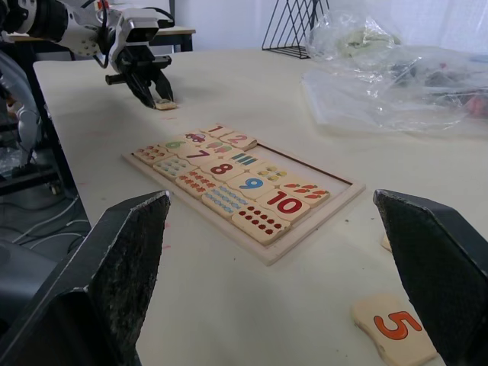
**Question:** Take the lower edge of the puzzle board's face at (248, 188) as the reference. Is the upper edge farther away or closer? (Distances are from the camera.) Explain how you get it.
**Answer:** Normal (right, down, forward): [0.03, -0.85, -0.53]
Result: farther away

